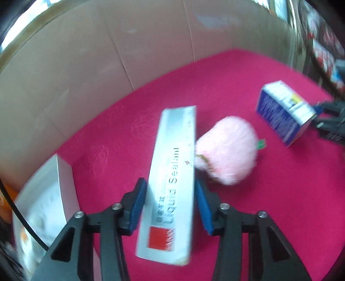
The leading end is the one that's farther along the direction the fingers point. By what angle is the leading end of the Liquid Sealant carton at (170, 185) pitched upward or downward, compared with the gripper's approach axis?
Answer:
39 deg upward.
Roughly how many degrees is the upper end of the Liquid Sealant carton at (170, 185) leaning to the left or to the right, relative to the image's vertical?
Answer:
6 deg to the right.
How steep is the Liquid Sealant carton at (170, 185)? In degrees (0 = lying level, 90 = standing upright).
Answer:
2 deg.
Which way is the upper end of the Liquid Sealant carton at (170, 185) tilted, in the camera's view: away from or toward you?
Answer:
Away from me.
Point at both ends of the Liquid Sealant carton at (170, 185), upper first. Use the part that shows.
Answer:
(178, 104) and (161, 264)
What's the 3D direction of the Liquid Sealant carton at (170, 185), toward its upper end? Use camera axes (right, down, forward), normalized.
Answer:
x=0.09, y=-0.79, z=0.60
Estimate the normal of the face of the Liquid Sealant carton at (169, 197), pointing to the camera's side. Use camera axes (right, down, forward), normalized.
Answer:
x=-0.22, y=-0.61, z=-0.76
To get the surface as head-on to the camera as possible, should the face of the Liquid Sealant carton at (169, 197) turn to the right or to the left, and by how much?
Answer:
Turn it 14 deg to the right.
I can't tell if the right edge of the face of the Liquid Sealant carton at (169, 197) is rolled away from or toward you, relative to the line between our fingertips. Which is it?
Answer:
Toward me.
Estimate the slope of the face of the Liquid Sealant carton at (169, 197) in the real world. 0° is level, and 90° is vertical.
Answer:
3 deg.
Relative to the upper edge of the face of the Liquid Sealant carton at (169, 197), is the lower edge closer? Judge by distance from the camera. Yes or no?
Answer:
Yes.
